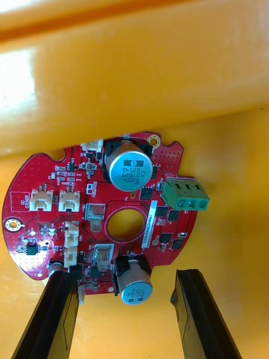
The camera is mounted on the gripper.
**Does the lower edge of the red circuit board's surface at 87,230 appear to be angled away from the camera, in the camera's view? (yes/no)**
Yes

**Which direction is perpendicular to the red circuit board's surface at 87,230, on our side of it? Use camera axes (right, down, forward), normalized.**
x=0.24, y=0.41, z=-0.88

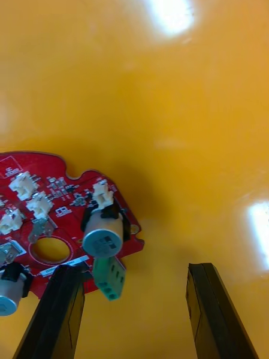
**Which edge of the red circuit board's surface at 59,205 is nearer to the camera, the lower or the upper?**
Upper

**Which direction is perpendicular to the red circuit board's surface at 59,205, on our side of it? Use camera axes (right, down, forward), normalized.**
x=0.04, y=0.48, z=-0.88

